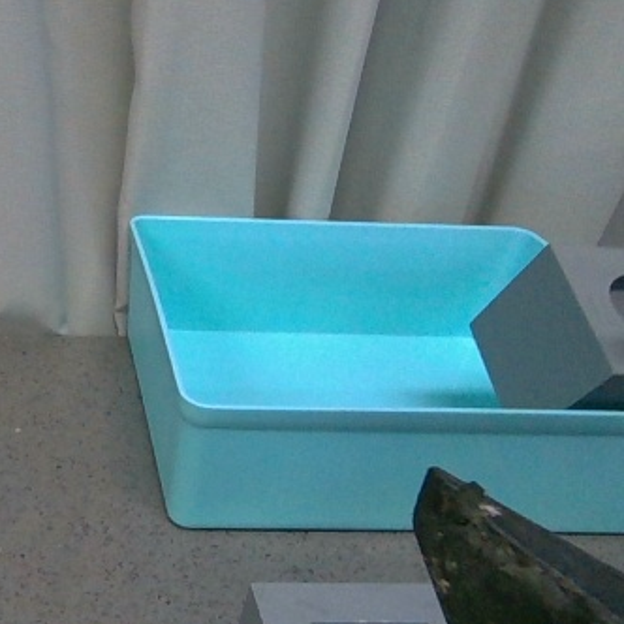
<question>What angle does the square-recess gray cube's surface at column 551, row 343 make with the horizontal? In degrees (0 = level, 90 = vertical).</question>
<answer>84 degrees</answer>
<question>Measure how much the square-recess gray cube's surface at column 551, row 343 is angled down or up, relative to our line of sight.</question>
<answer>up by 11 degrees</answer>
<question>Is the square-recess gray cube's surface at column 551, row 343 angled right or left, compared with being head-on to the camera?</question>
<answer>left</answer>
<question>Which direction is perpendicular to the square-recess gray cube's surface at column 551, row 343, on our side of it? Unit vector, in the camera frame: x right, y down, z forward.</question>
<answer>x=-0.91, y=-0.12, z=-0.40</answer>
